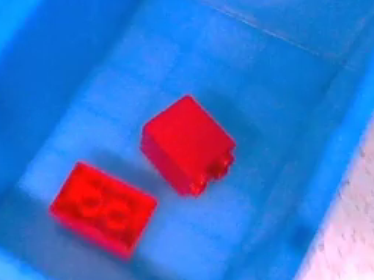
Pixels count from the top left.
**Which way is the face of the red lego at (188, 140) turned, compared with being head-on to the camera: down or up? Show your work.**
Normal (right, down, forward): x=0.15, y=-0.39, z=-0.91
Result: Up

